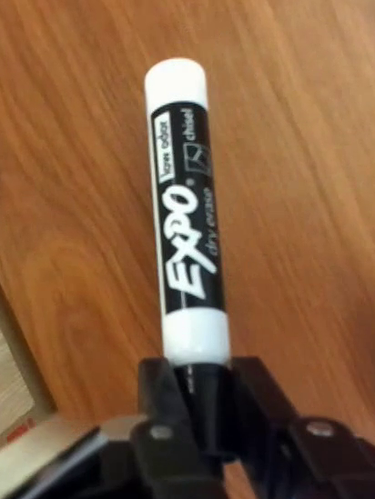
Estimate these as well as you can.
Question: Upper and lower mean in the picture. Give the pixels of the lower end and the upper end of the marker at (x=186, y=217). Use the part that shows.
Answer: (x=196, y=365) and (x=175, y=58)

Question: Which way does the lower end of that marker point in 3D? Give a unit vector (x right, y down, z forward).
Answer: (0.07, 0.92, -0.40)

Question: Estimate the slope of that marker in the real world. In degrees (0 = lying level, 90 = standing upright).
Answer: 23°

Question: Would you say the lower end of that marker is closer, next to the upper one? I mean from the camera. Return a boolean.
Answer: true

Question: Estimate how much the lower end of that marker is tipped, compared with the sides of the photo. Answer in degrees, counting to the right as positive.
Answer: 4

